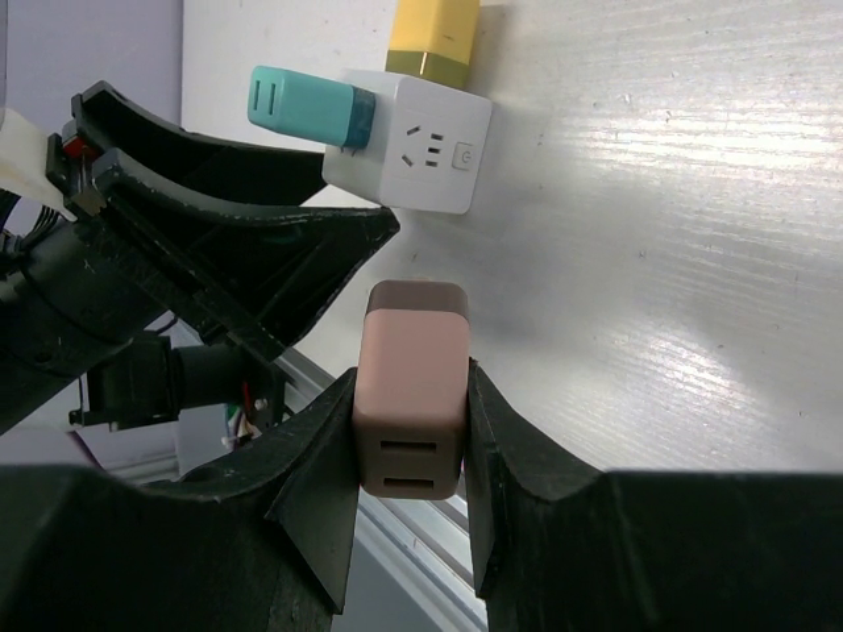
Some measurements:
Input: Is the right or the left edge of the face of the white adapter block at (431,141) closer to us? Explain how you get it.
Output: Normal (right, down, forward): [0.56, 0.40, -0.73]
Result: left
